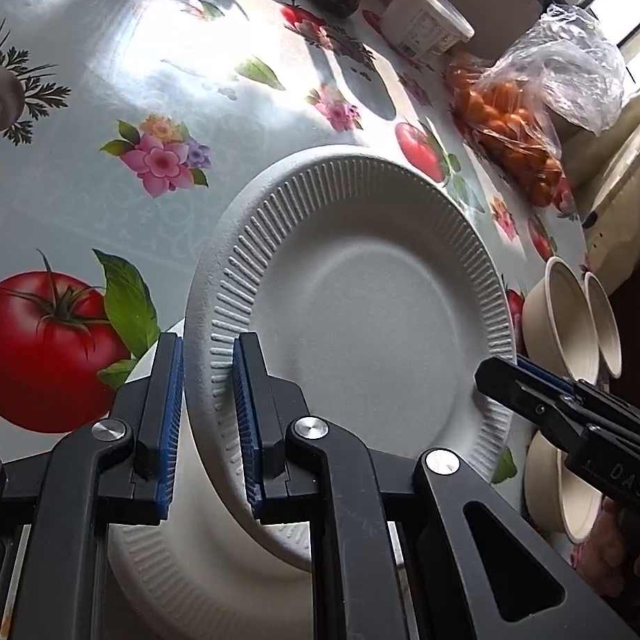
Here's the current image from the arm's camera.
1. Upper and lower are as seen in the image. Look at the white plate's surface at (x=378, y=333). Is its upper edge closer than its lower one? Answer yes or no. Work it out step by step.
Normal (right, down, forward): x=0.57, y=-0.19, z=-0.80
Result: No
